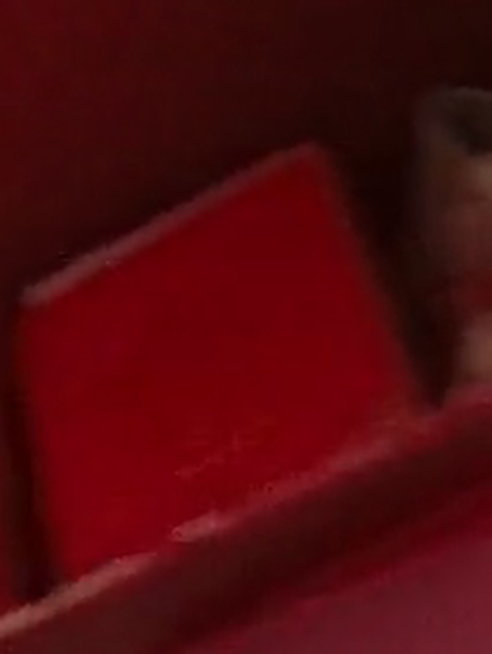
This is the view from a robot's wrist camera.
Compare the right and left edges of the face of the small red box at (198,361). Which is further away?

the left edge

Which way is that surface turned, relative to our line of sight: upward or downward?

upward

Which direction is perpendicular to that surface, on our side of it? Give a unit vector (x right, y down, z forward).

[-0.40, -0.65, -0.65]

